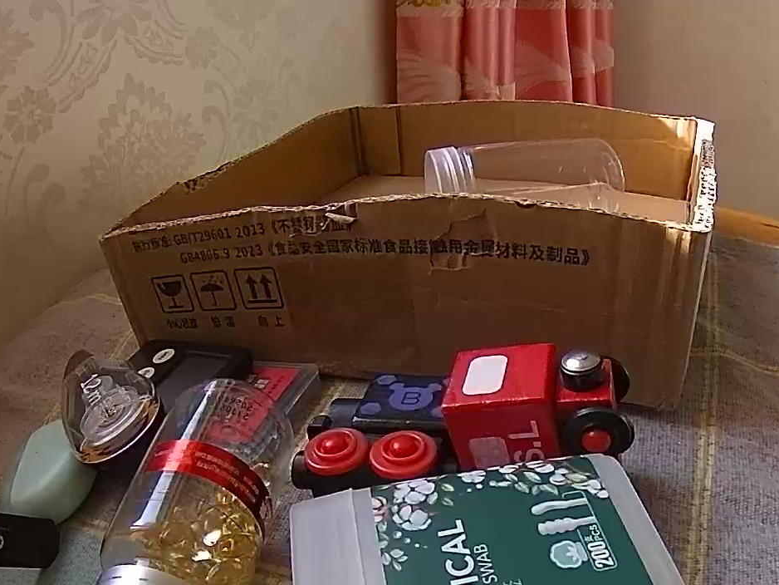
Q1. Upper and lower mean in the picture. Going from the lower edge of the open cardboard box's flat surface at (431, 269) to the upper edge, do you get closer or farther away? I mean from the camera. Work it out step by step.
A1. Normal (right, down, forward): [-0.38, 0.46, -0.80]
Result: closer

